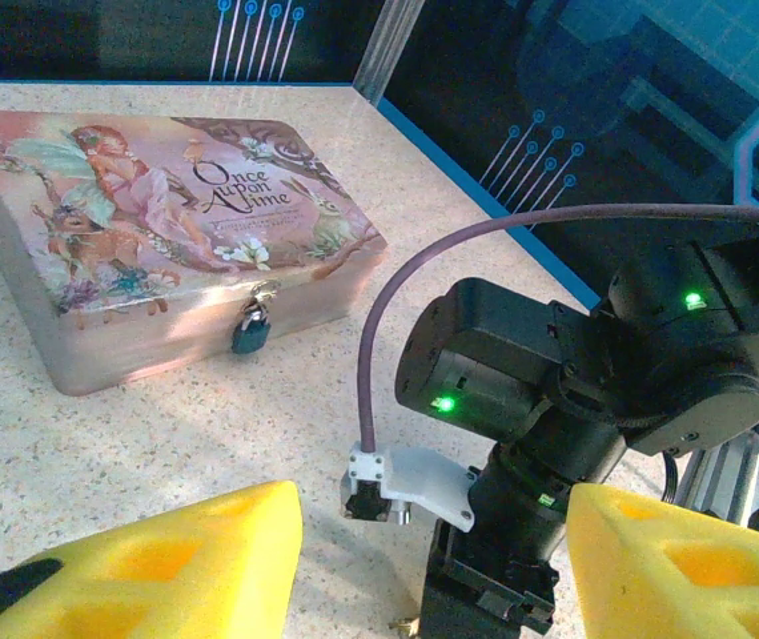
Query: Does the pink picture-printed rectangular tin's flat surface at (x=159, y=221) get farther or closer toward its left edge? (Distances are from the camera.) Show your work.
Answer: Normal (right, down, forward): x=0.40, y=-0.63, z=-0.67
Result: closer
